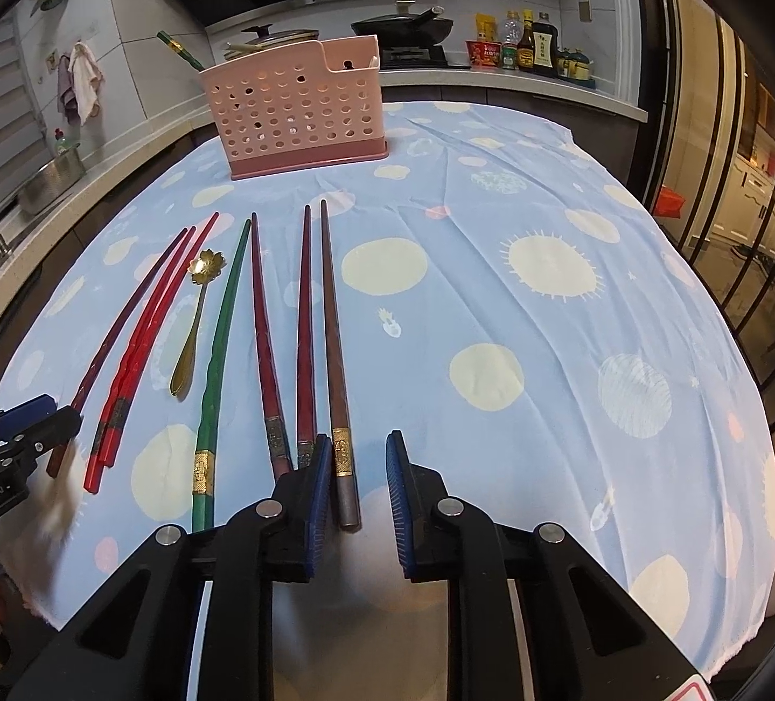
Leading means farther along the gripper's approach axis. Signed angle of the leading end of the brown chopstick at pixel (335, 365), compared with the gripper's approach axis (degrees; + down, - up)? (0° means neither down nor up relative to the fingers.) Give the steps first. Ends: upper (323, 200); lower (351, 531)
Axis, lower to upper (right, down, forward): [-0.16, -0.77, 0.62]
Fingers: [-0.08, -0.22, 0.97]
Result: -38
